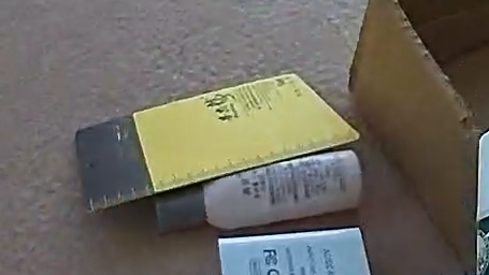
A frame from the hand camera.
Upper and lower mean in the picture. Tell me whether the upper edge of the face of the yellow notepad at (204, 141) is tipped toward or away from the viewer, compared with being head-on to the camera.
away
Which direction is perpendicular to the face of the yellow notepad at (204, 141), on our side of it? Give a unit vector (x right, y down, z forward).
[-0.09, -0.80, -0.60]
